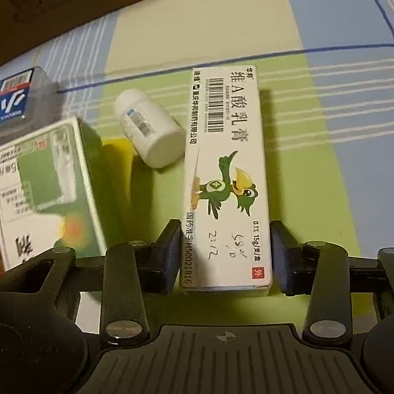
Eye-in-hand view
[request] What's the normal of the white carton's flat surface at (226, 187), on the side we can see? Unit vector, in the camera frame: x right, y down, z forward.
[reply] (-0.12, -0.37, -0.92)
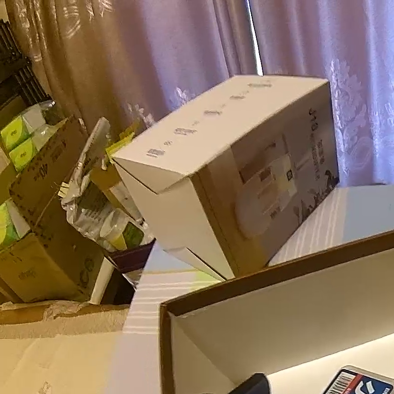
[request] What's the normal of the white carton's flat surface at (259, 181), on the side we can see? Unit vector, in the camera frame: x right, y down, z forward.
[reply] (0.62, 0.20, -0.76)
